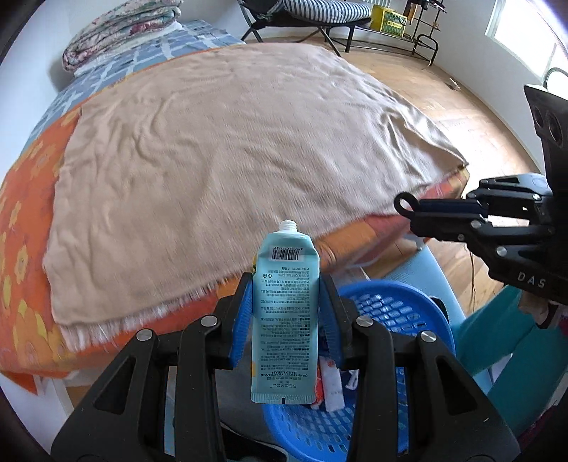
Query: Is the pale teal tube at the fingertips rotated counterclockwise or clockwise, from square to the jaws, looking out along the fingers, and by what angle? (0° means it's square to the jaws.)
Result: Clockwise by 2°.
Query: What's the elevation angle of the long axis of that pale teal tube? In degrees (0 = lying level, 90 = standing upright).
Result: 5°.
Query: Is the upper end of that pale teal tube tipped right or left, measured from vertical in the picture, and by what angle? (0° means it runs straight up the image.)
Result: Right by 2°.
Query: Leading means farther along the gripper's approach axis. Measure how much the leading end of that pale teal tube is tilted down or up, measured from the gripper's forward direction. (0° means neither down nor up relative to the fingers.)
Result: Up by 53°.
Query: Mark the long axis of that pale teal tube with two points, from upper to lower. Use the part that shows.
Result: 288,220 and 282,404
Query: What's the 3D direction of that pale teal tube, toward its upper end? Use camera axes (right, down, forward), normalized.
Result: [0.04, -0.94, 0.34]
